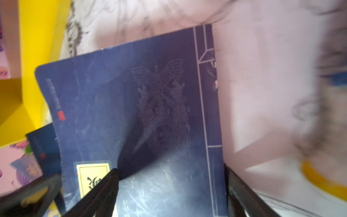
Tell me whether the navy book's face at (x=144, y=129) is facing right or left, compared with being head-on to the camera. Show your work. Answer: Normal (right, down, forward): (-0.17, 0.18, -0.97)
Result: left
